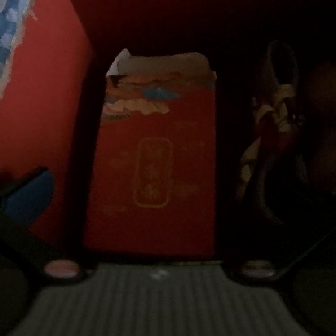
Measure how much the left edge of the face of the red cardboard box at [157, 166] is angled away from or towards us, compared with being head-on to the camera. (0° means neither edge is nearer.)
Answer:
away by 10°
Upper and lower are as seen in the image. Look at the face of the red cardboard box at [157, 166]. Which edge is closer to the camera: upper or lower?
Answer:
lower
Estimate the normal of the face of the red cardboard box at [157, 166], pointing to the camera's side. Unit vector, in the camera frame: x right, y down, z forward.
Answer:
(-0.13, -0.34, -0.93)
